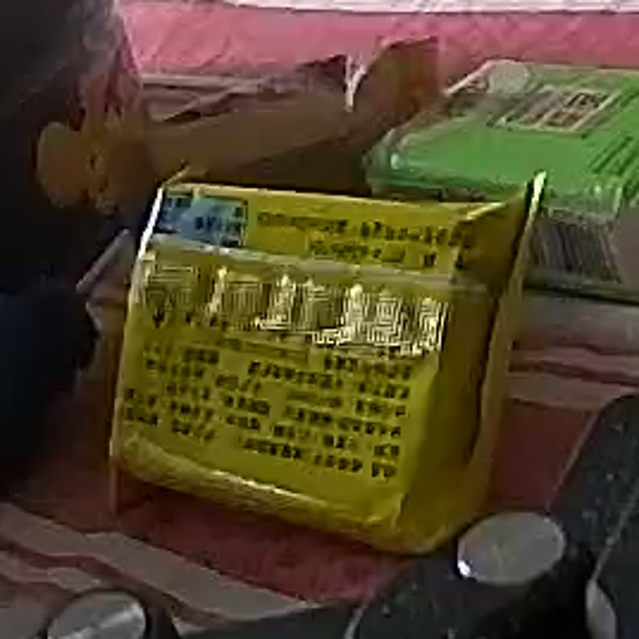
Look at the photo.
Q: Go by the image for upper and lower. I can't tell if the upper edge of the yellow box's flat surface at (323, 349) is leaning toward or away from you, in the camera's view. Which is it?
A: Away from me
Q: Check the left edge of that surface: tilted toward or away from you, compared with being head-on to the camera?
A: Away from me
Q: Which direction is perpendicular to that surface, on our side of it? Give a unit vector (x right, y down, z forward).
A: [-0.54, -0.26, -0.80]
